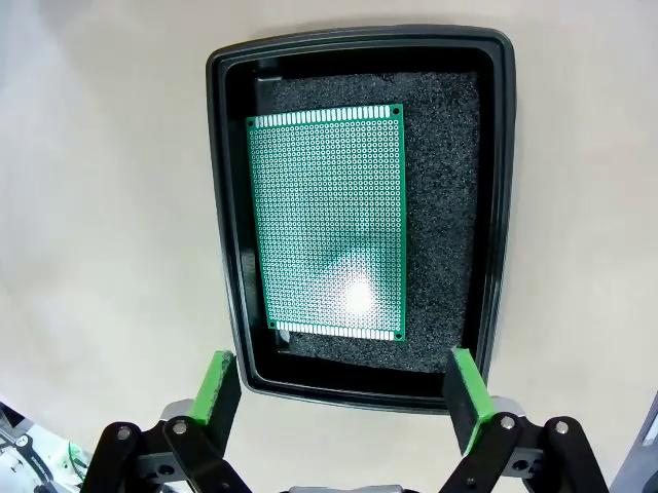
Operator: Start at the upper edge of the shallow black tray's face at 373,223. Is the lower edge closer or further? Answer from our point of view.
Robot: Further.
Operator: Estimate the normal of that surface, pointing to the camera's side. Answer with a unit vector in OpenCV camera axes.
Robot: [-0.24, 0.27, -0.93]
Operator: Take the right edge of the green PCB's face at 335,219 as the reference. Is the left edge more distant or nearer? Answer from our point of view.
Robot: More distant.
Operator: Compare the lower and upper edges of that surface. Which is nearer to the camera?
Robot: Upper.
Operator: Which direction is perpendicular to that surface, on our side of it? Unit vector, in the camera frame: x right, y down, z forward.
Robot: [-0.23, 0.28, -0.93]
